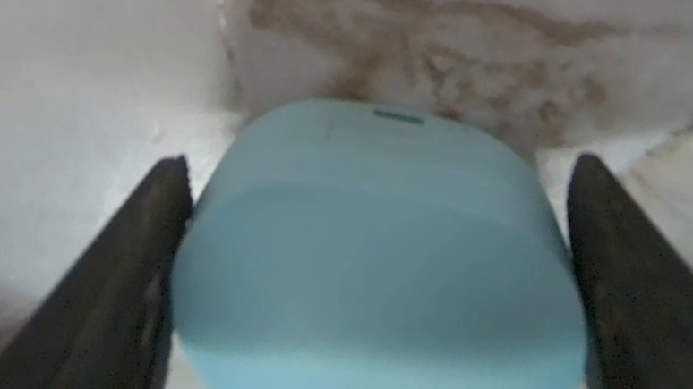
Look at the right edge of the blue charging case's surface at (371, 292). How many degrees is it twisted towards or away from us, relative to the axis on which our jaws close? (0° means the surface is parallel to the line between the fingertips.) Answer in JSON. {"direction": "none", "degrees": 0}
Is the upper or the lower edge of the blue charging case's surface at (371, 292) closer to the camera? Upper.
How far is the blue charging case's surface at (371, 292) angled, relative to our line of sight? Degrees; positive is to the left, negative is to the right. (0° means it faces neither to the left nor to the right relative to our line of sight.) 1
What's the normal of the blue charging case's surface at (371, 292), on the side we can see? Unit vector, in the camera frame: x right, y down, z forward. x=-0.05, y=0.48, z=-0.88
